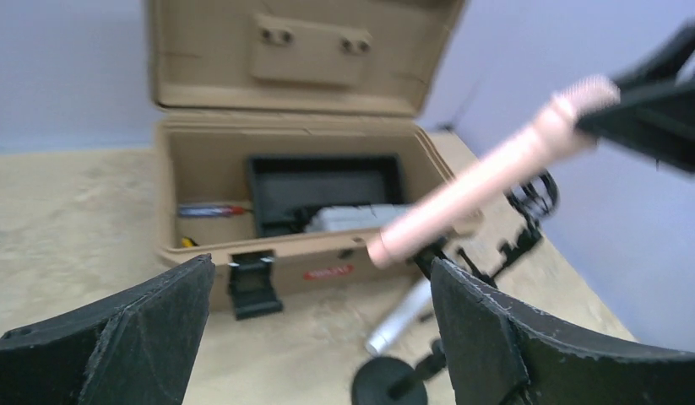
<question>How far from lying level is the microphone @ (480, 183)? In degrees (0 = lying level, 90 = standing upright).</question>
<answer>64 degrees</answer>
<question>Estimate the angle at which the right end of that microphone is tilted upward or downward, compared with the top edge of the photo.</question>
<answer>35 degrees up</answer>
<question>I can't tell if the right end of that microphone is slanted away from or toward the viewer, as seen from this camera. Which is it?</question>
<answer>Toward</answer>
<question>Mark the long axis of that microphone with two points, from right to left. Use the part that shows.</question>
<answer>(617, 86) and (371, 260)</answer>
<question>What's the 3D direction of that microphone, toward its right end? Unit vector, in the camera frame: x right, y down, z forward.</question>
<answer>x=0.66, y=-0.57, z=-0.48</answer>
